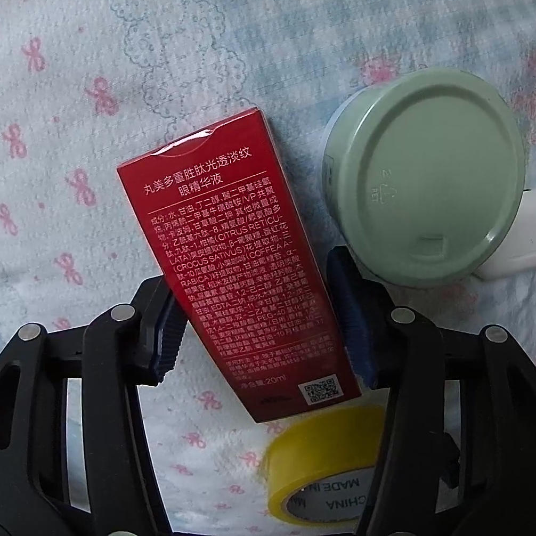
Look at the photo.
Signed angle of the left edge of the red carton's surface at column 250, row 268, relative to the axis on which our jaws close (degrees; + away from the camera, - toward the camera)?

1

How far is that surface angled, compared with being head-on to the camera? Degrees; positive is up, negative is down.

-23

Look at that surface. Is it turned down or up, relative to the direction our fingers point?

up

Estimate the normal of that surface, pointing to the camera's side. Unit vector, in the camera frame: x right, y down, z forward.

x=0.01, y=0.39, z=-0.92

